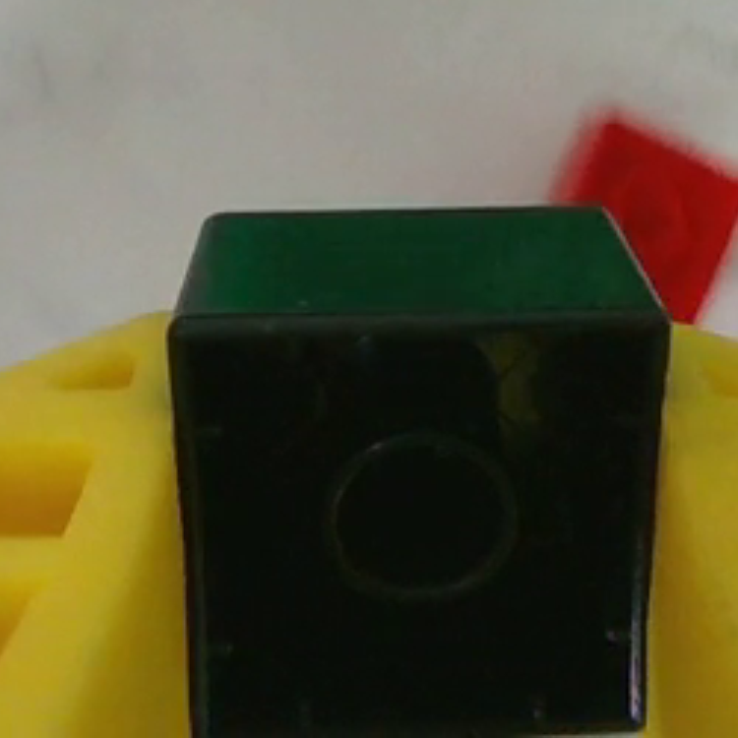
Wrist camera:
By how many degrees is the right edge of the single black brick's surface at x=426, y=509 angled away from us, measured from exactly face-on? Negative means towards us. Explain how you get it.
Normal (right, down, forward): [0.01, 0.47, -0.88]
Result: 4
